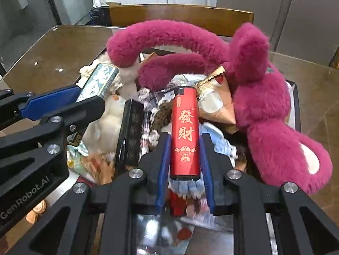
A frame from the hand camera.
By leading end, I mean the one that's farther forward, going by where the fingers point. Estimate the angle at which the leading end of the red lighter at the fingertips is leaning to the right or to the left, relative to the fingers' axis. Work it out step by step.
Ends: upper (184, 86); lower (185, 180)
Axis, lower to upper (right, down, forward): (0.04, -0.89, 0.46)
Fingers: (0.07, -0.45, 0.89)
Result: to the left by 1°
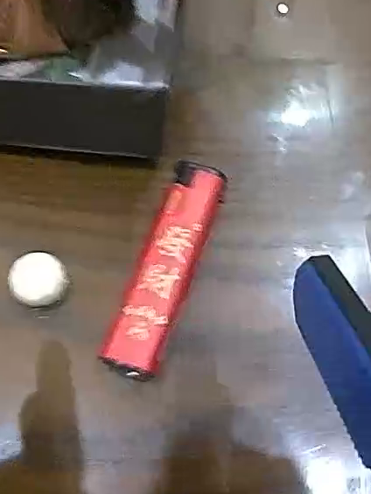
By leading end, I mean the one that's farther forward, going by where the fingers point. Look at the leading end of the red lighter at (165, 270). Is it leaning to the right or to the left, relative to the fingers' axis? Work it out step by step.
Ends: upper (205, 165); lower (122, 373)
Axis, lower to upper (right, down, forward): (0.32, -0.85, 0.41)
Fingers: (-0.11, -0.49, 0.87)
Result: to the right
